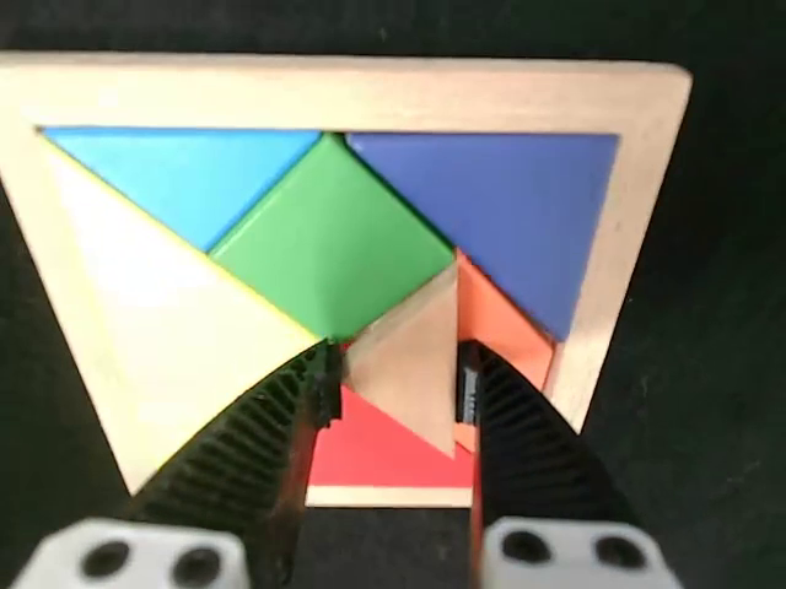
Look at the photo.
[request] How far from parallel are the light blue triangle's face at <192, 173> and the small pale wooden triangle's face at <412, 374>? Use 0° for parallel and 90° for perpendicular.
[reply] 1°
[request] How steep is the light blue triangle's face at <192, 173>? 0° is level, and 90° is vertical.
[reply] 2°
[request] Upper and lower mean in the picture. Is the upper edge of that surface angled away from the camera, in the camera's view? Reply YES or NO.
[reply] NO
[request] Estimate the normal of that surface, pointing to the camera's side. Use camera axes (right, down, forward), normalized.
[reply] [-0.03, 0.58, -0.82]
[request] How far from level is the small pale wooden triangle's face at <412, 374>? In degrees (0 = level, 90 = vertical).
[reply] 3°
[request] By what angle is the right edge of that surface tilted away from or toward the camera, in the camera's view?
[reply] toward by 2°
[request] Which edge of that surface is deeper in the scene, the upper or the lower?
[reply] lower
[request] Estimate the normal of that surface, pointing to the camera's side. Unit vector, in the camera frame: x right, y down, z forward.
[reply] [-0.06, 0.57, -0.82]
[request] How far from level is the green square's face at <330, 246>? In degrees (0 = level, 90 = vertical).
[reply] 3°
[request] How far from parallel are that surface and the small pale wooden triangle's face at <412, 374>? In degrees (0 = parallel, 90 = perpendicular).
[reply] 2°
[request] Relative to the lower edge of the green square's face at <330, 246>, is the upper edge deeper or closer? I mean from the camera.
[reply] closer
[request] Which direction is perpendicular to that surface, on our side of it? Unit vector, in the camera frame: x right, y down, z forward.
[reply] [-0.05, 0.59, -0.80]
